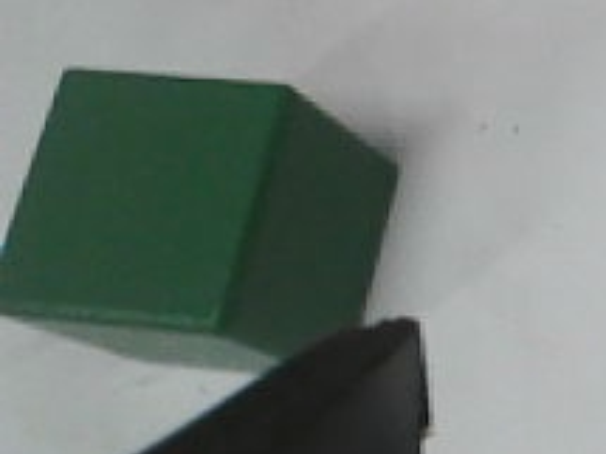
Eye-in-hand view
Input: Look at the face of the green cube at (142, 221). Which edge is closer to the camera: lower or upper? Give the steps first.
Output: Normal (right, down, forward): x=-0.46, y=-0.27, z=-0.85
Result: the lower edge
